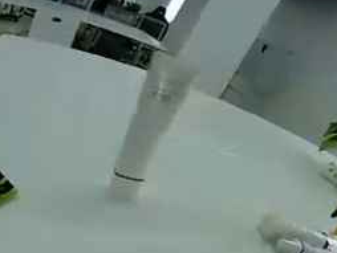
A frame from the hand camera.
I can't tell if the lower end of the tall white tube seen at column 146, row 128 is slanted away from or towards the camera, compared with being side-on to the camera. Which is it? away from the camera
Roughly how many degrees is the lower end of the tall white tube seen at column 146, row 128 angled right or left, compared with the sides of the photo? 23° left
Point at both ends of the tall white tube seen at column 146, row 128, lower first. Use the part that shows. column 118, row 198 and column 178, row 59
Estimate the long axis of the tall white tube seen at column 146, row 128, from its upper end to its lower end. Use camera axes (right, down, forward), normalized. [-0.40, 0.87, 0.30]
